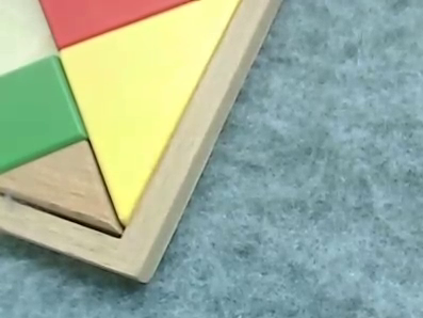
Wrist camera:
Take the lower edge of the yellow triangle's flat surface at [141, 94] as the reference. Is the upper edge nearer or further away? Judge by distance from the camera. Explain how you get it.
Normal (right, down, forward): x=-0.24, y=-0.45, z=-0.86
Result: further away

